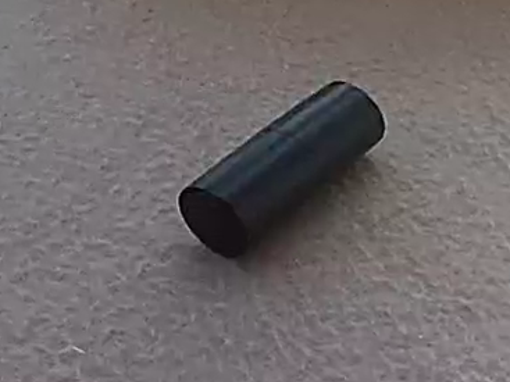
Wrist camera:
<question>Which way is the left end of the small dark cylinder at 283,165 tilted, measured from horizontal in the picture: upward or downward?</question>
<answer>Down.</answer>
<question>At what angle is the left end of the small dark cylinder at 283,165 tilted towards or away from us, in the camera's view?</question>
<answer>Towards by 39 degrees.</answer>
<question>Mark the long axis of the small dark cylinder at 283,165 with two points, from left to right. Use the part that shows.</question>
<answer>195,234 and 371,99</answer>
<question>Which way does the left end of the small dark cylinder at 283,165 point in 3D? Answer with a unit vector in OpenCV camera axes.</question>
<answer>(-0.62, 0.52, -0.58)</answer>
